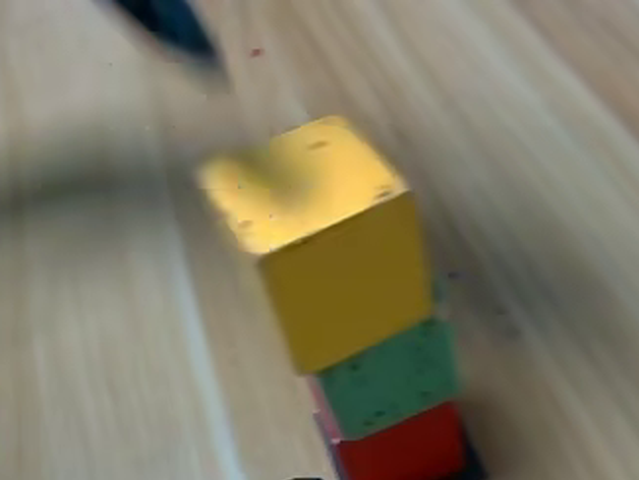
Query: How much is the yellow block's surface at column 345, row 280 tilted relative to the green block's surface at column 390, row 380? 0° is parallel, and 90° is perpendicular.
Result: 4°
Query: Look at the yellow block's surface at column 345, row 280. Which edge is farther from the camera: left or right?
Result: Right
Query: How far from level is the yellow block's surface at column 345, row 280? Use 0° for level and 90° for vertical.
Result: 89°
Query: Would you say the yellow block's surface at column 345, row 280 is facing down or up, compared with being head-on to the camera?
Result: Down
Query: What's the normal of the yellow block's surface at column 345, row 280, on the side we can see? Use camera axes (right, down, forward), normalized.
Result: (0.32, 0.50, -0.81)
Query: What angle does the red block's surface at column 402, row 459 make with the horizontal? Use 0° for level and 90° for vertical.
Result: 89°
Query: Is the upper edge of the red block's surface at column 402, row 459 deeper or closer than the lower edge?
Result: Closer
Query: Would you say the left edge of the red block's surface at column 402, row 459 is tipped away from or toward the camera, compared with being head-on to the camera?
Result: Toward
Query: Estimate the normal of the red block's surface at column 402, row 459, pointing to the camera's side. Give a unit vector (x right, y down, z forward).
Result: (0.25, 0.54, -0.81)
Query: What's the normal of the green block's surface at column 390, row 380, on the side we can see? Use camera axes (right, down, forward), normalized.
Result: (0.26, 0.52, -0.81)
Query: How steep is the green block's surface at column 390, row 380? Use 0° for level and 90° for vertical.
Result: 88°
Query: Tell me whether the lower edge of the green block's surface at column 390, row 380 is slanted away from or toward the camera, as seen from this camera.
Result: Away
